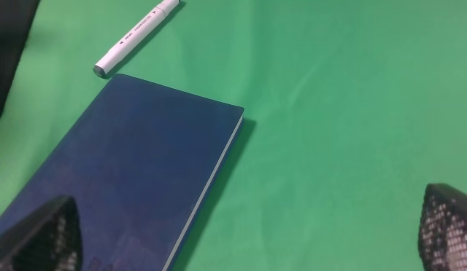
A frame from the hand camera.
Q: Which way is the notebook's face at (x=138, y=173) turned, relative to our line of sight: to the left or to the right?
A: To the left.
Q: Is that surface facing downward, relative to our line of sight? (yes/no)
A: No.
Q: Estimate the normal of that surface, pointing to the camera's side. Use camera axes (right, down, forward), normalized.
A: (-0.08, -0.57, -0.82)
